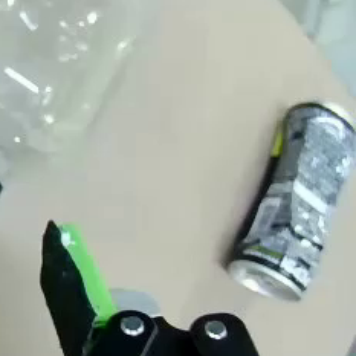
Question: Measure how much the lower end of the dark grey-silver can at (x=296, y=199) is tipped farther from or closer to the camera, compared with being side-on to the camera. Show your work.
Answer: Ends: lower (x=256, y=293); upper (x=327, y=102)
Axis, upper to lower (right, down, forward): x=-0.42, y=0.85, z=-0.32
Result: 22° closer to the camera

